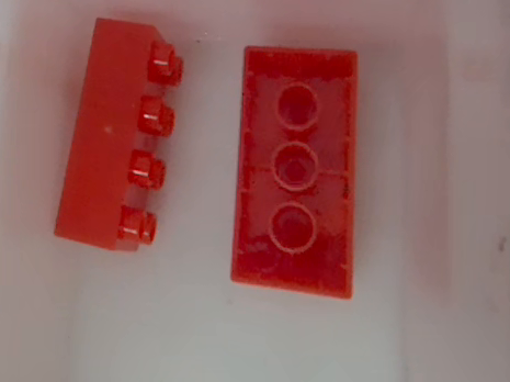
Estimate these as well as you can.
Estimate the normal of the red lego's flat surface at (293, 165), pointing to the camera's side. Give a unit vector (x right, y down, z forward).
(-0.03, -0.11, -0.99)
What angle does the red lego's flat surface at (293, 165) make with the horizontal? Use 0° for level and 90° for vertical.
4°.
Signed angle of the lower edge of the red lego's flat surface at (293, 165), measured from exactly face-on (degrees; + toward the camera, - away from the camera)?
8
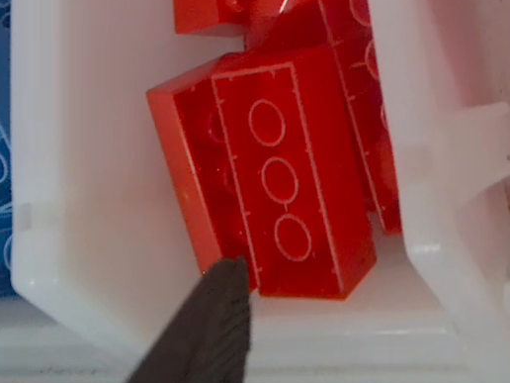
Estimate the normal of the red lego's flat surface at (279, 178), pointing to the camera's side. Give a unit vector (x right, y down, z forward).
(-0.55, 0.40, -0.73)
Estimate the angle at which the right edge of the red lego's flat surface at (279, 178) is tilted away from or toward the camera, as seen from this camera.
35° toward.
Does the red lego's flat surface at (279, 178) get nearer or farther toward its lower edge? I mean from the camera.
Farther.
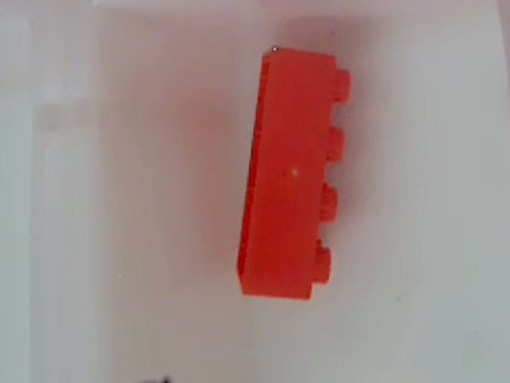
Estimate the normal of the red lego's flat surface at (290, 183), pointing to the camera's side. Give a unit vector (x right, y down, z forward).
(-0.01, 0.11, -0.99)
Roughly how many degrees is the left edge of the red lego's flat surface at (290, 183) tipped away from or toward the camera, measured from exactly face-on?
2° toward.
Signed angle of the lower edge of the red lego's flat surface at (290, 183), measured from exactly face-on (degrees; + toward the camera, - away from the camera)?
-6
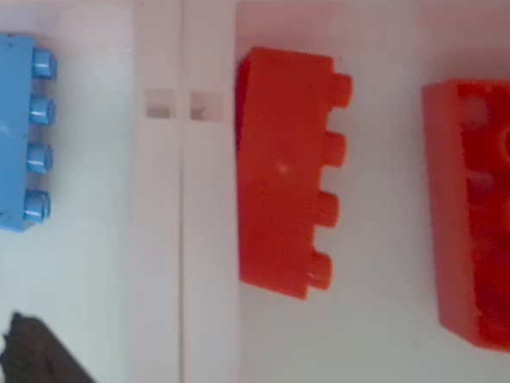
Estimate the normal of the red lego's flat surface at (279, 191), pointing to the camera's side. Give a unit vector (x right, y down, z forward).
(0.16, 0.06, -0.98)
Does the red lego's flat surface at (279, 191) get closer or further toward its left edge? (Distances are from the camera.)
Closer.
